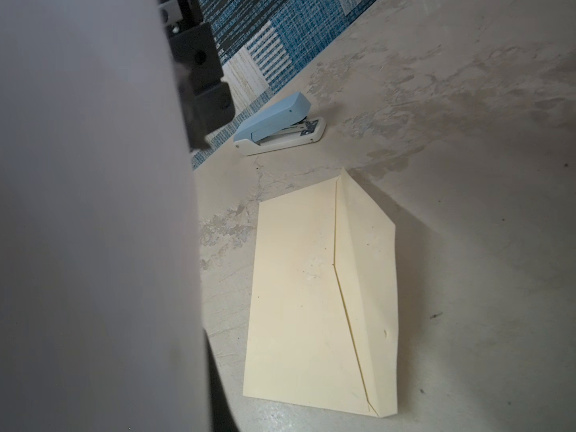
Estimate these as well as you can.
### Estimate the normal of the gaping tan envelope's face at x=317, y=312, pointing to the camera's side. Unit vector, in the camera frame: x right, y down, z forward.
[-0.46, -0.57, -0.68]

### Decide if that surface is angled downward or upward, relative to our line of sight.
Up

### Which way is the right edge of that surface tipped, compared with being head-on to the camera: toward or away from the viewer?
Toward

